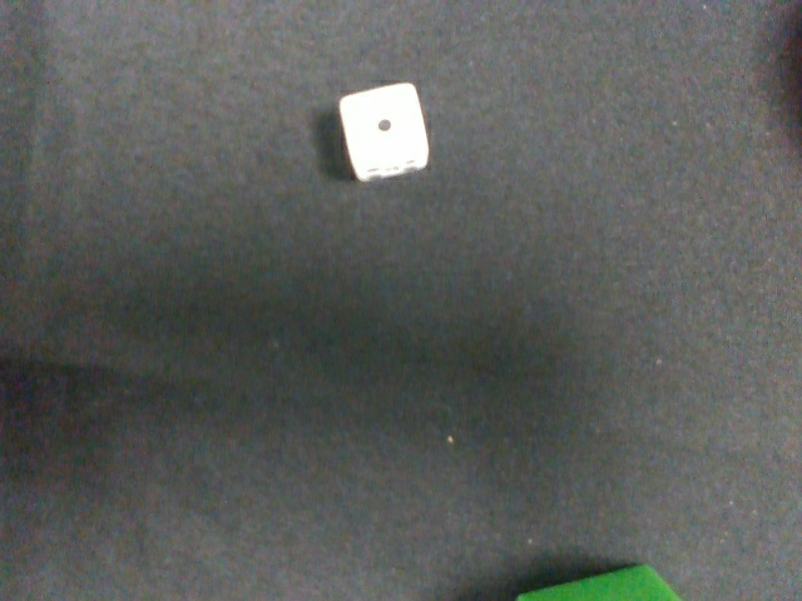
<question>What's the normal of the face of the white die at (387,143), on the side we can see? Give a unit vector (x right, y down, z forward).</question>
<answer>(-0.06, 0.01, -1.00)</answer>
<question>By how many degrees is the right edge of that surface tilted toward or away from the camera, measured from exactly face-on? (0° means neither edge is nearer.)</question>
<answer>Toward by 4 deg</answer>
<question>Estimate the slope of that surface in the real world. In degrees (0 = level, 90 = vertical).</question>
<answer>2 deg</answer>
